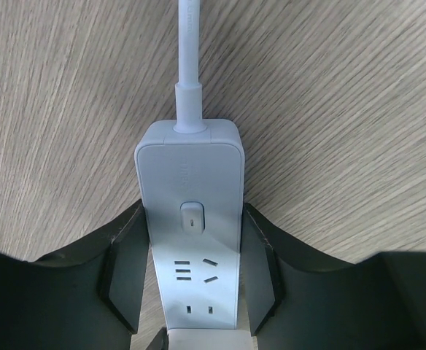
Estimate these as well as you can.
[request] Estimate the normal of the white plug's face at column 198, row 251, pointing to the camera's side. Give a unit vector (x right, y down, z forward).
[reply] x=-0.05, y=0.51, z=-0.86
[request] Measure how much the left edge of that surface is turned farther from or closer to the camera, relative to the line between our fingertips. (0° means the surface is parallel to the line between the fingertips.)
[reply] Farther by 5 degrees.
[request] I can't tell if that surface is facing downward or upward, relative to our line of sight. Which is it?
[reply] Down.
